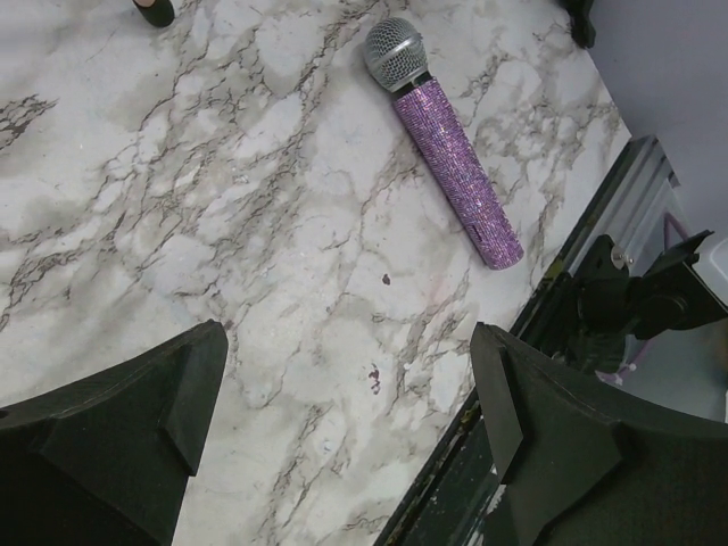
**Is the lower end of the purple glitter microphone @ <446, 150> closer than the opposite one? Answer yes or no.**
No.

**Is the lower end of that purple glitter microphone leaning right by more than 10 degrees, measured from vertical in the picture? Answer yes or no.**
Yes.

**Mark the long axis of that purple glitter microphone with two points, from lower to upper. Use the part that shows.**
<510, 265> and <377, 24>

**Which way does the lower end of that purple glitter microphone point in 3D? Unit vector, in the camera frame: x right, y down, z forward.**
[0.54, 0.79, 0.29]

